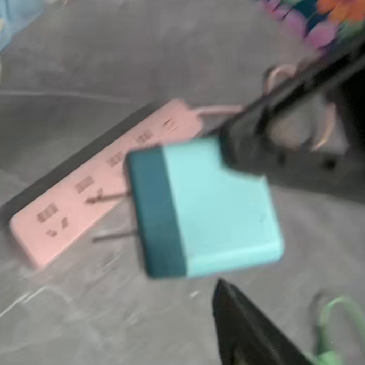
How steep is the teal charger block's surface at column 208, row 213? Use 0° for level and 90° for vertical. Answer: 27°
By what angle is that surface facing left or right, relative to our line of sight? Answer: right by 20°
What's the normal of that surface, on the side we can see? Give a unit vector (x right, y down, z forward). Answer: x=0.29, y=-0.07, z=-0.96
